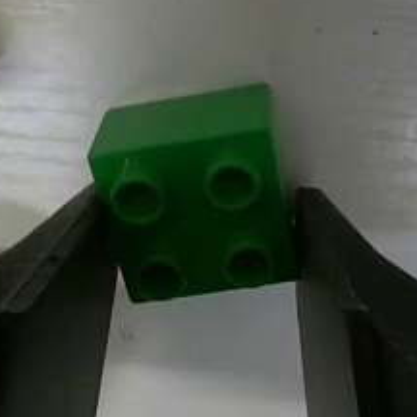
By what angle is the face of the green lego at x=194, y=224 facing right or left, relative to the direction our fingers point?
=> left by 2 degrees
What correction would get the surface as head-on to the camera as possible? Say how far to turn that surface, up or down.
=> turn it up by 33 degrees
